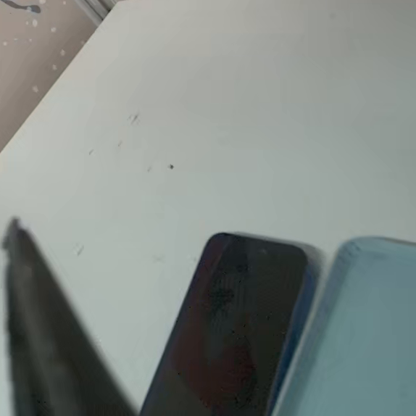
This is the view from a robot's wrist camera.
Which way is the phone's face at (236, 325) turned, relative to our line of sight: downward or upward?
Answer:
up
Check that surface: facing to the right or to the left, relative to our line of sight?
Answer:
left
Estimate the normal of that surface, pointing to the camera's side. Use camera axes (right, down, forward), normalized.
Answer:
(-0.53, -0.56, -0.63)
